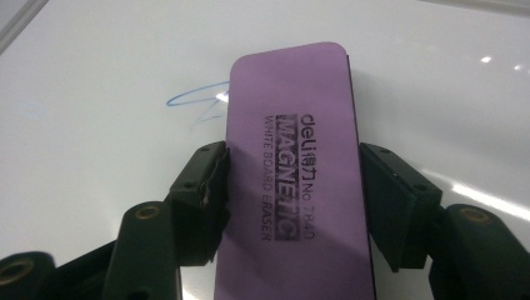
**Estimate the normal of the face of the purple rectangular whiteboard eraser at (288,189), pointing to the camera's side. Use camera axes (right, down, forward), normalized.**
(-0.25, -0.32, -0.91)

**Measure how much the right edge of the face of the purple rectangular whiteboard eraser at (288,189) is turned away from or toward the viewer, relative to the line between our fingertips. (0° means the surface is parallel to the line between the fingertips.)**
15 degrees toward

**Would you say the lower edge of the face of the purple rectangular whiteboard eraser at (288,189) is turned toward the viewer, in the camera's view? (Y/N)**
Y

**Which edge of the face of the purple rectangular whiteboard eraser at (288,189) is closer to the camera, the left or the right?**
right

